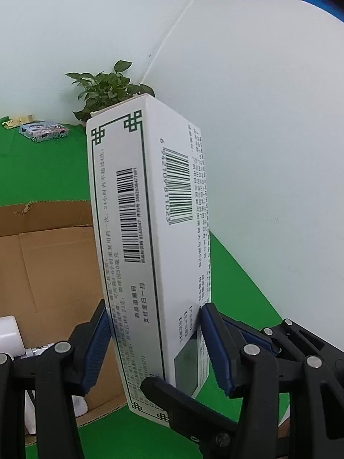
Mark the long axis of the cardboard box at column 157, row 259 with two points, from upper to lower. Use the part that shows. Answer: column 139, row 95 and column 175, row 423
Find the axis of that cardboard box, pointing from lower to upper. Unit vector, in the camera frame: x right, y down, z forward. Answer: (-0.10, -0.99, -0.09)
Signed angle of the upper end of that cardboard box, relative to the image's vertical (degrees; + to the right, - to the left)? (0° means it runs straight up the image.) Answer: -6
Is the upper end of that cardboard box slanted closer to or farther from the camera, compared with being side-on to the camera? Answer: Closer
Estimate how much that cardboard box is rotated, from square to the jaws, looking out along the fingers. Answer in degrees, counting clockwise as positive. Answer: -7
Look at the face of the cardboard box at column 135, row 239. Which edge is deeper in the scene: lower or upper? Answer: Lower
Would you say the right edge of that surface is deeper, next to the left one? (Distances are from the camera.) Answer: Nope
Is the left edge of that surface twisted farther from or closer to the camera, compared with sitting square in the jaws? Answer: Farther
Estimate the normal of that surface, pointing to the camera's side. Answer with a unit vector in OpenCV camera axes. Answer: (-0.42, 0.11, -0.90)
